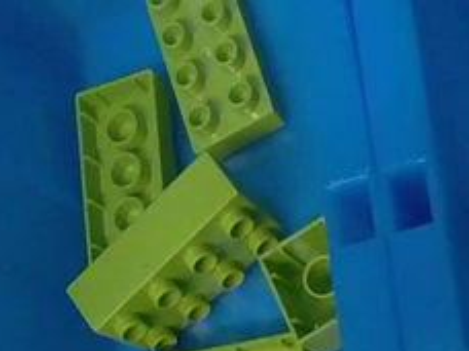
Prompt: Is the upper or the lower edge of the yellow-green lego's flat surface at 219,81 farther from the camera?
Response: Upper.

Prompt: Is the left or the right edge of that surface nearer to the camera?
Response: Right.

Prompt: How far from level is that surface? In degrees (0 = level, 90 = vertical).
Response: 3°.

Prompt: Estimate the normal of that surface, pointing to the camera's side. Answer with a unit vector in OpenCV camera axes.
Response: x=-0.46, y=-0.40, z=-0.80

